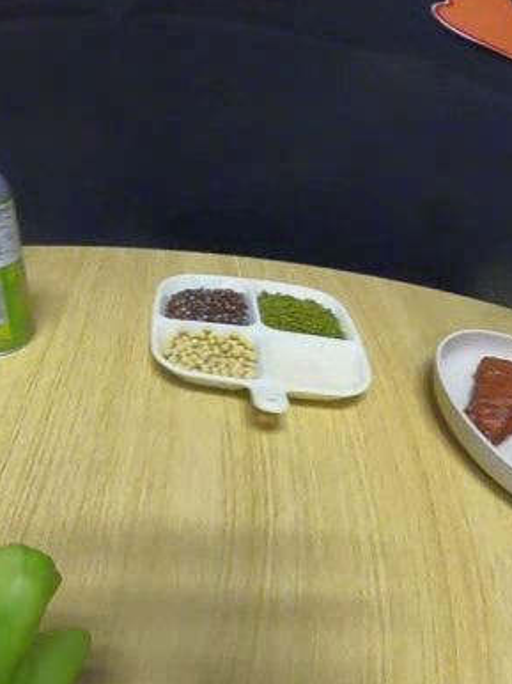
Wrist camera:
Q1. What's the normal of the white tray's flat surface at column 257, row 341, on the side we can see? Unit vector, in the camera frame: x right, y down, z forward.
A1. x=0.11, y=-0.84, z=-0.53

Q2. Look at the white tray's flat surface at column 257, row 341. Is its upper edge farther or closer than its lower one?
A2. farther

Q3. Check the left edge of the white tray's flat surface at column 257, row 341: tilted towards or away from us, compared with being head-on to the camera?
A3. towards

